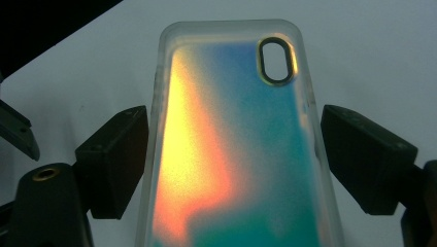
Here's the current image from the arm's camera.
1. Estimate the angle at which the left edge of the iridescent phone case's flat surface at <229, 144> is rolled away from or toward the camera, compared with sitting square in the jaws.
Toward by 2 degrees.
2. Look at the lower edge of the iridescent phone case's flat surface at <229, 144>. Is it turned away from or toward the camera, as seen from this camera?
Toward.
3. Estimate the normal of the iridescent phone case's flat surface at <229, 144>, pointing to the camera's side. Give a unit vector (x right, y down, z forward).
x=0.05, y=-0.39, z=-0.92
